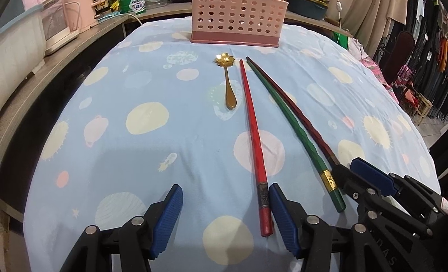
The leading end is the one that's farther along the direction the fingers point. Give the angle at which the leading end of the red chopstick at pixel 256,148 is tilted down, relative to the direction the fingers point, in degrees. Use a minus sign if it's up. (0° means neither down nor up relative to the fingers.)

-37

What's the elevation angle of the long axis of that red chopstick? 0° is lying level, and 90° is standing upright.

1 deg.

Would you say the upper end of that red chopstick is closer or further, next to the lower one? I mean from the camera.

Further.

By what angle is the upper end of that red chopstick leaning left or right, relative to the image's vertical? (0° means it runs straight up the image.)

Left by 8 deg.

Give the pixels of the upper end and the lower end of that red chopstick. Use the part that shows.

240,59 and 267,237

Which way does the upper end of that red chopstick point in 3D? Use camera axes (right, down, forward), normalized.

(-0.01, -0.78, 0.63)

